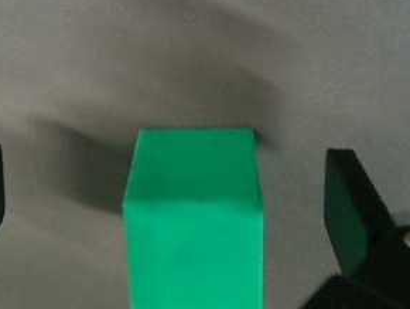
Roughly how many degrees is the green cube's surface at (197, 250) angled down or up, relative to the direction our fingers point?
Down by 5°
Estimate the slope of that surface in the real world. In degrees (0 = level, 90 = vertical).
4°
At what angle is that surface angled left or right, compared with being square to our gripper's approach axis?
Left by 2°
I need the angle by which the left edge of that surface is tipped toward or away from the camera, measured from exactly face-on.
Away from the camera by 3°
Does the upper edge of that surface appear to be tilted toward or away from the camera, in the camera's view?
Toward the camera
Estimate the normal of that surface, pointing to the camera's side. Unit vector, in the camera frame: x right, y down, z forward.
[-0.03, 0.47, -0.88]
